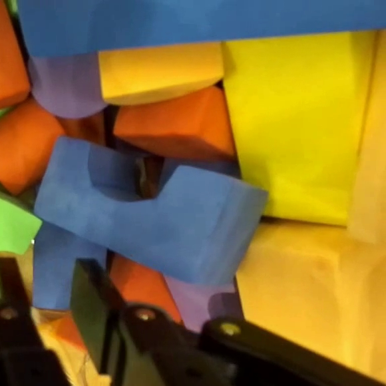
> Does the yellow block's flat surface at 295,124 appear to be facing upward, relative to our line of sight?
No.
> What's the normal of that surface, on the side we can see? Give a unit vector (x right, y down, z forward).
x=-0.25, y=0.44, z=-0.86
